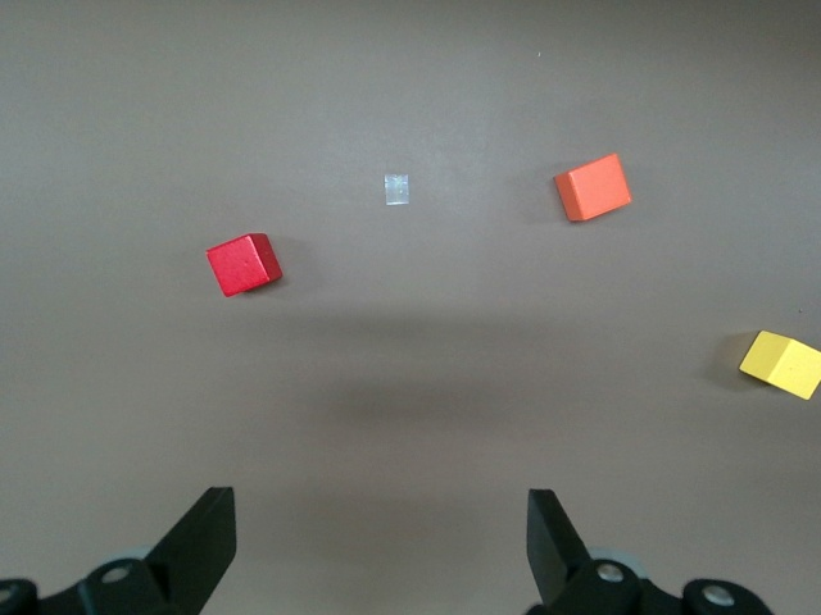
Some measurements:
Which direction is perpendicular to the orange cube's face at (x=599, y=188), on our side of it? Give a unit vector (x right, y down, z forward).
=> x=-0.01, y=0.15, z=-0.99
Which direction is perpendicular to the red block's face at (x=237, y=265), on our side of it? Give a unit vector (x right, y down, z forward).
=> x=-0.06, y=0.20, z=-0.98
